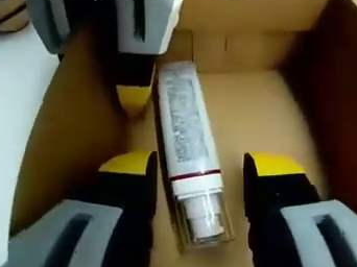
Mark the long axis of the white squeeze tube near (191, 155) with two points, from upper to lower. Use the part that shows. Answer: (175, 62) and (208, 245)
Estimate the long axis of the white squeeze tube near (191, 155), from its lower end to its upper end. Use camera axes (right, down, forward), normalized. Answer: (-0.13, -0.92, 0.36)
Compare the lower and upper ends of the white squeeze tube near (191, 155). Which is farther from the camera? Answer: The upper end
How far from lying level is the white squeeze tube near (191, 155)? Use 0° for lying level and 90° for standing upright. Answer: 3 degrees
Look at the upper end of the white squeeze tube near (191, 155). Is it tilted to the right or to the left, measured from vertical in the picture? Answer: To the left
